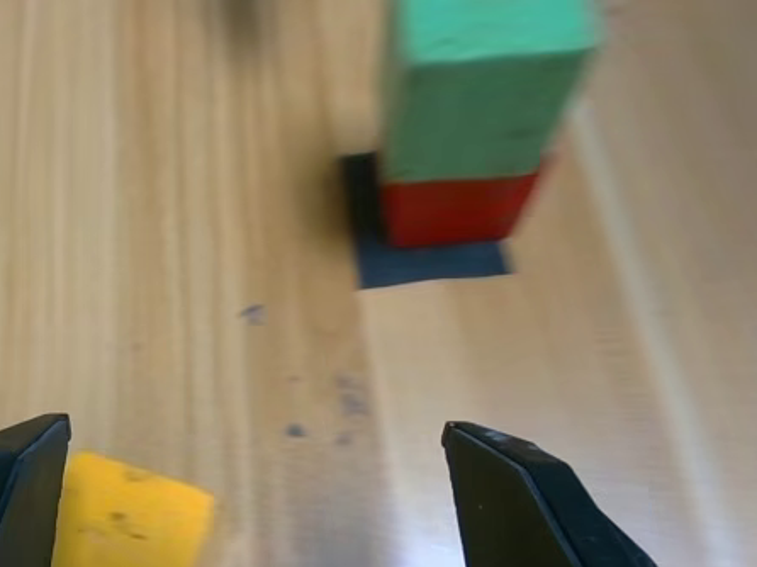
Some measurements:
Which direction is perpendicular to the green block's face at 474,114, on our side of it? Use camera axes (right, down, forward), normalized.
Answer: [0.10, 0.87, -0.48]
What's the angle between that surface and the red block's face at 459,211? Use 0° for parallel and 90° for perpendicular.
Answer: 1 degree
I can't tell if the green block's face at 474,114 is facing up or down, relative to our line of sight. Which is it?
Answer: Down
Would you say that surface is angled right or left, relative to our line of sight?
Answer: Right
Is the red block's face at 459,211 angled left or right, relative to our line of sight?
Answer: Right
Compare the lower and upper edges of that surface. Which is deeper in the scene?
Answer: Lower
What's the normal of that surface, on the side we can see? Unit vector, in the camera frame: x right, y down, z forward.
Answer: [0.10, 0.87, -0.48]
